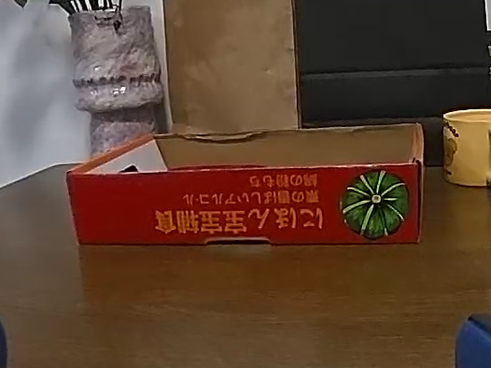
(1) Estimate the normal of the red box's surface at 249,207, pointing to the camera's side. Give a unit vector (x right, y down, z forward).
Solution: [-0.22, 0.25, -0.94]
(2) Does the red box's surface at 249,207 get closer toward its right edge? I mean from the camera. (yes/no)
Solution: Yes
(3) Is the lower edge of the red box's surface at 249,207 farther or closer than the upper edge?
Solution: Farther
